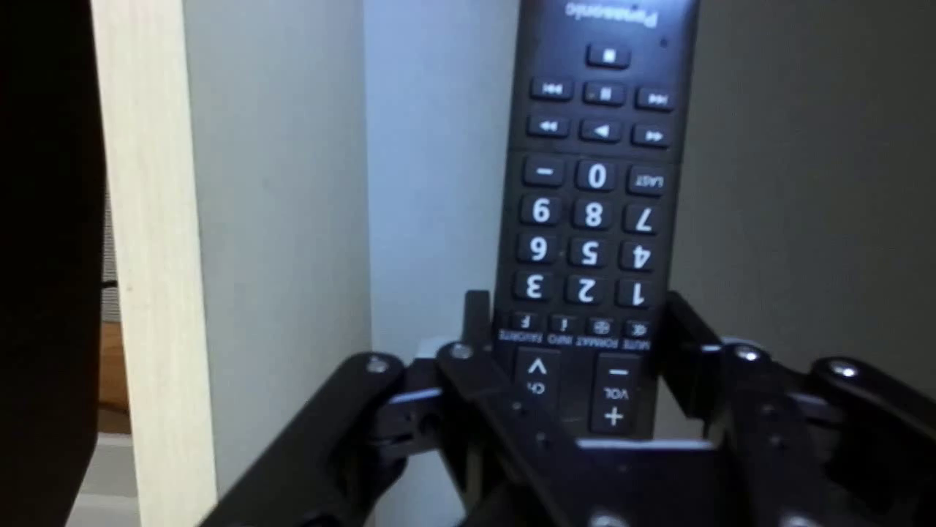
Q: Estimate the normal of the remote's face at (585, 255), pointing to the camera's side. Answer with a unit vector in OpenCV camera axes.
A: [-0.03, 0.00, -1.00]
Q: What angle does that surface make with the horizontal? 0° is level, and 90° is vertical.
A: 10°
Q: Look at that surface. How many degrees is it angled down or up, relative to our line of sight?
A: up by 1°
